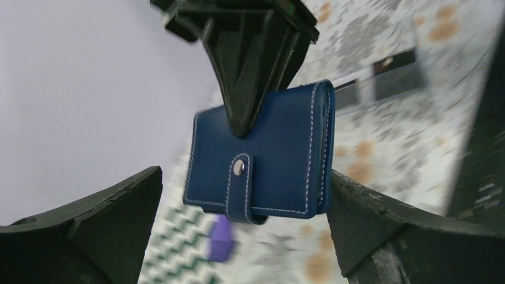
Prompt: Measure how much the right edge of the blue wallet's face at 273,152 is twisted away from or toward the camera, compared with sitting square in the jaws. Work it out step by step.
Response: Normal (right, down, forward): [-0.62, -0.19, -0.76]
Line between the fingertips: [1.00, 0.00, 0.04]
Result: Toward by 41°.

